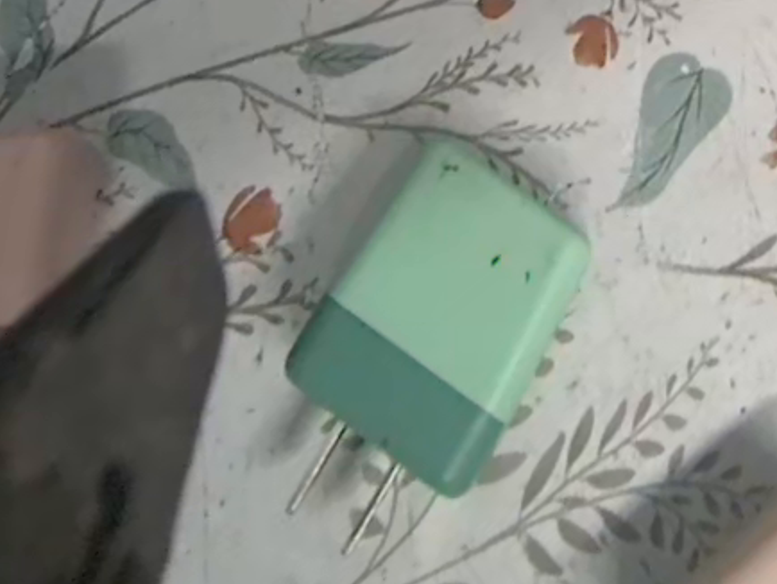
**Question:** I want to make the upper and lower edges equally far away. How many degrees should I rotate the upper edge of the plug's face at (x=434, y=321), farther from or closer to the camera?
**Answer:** turn it closer to the camera by 2°

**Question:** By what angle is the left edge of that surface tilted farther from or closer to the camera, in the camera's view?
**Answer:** farther by 7°

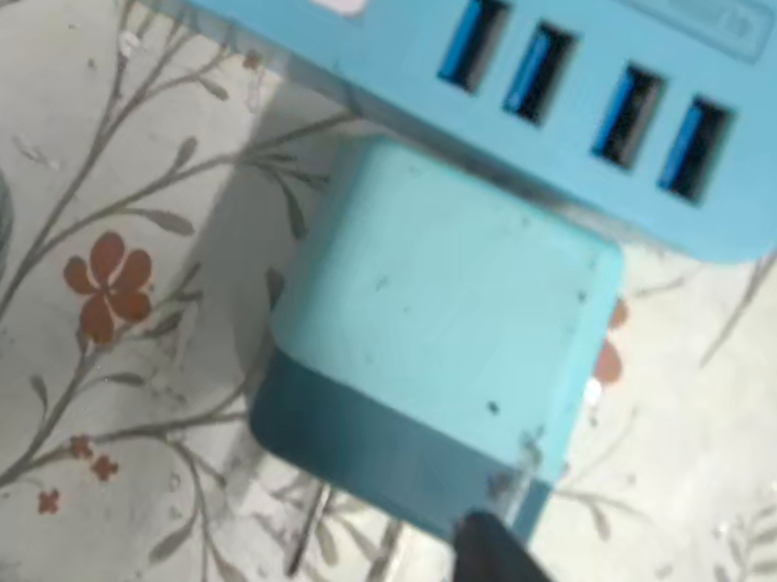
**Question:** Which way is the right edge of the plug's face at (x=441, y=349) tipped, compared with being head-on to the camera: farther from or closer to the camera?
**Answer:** farther

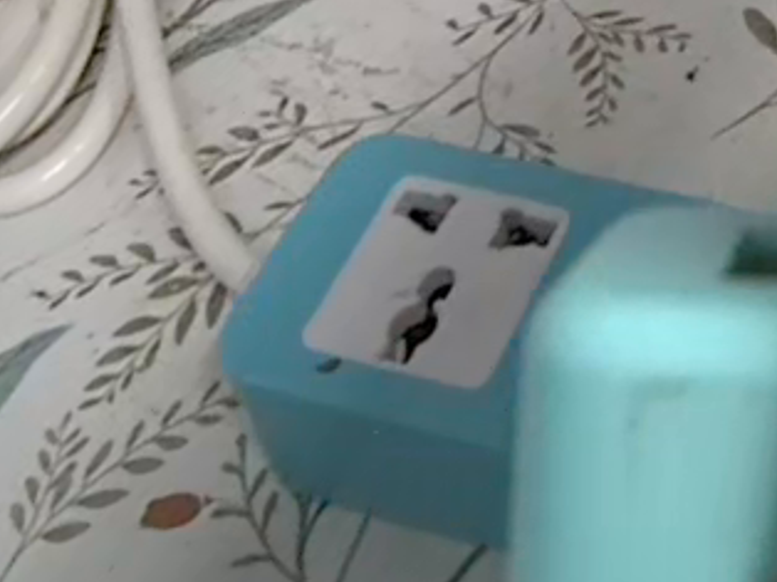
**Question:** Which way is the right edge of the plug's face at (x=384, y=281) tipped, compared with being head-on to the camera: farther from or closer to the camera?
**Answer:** closer

